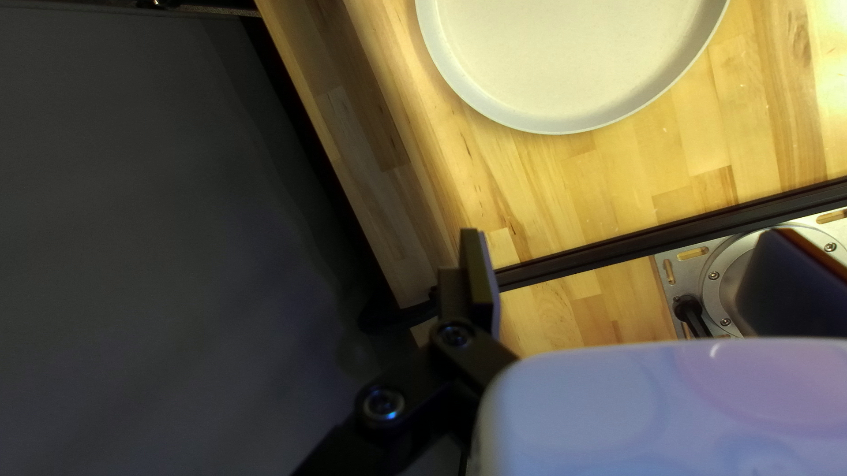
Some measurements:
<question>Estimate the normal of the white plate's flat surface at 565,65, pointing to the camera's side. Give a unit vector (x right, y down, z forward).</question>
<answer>[-0.20, 0.38, -0.90]</answer>
